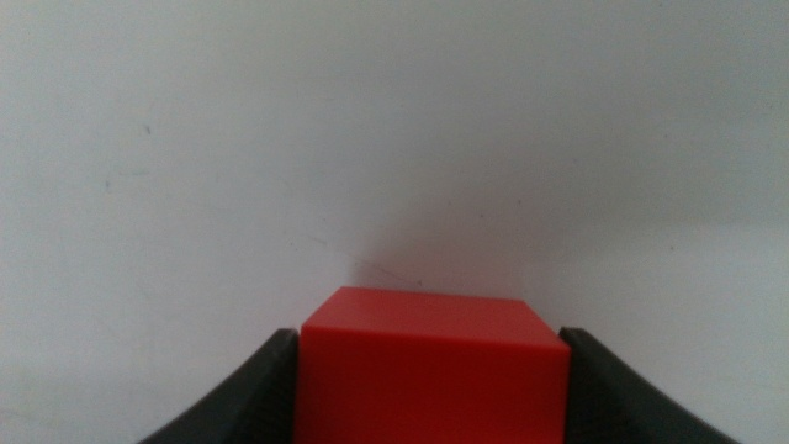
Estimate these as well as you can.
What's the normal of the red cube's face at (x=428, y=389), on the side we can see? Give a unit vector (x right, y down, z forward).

[-0.04, 0.04, -1.00]

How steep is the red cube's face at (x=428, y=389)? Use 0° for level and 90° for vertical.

2°

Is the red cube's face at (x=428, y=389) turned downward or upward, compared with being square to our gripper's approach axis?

upward

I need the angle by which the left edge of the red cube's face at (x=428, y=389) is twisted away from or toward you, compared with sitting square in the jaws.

2° away from me

